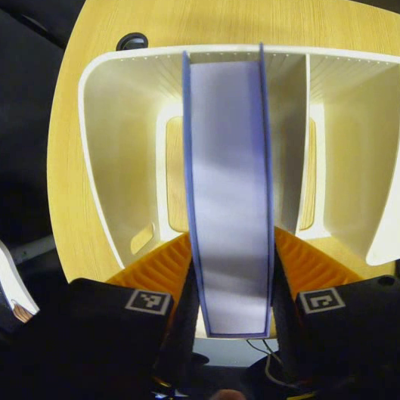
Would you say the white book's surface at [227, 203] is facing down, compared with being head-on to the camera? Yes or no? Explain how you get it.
Normal (right, down, forward): (-0.16, 0.18, -0.97)
Result: yes
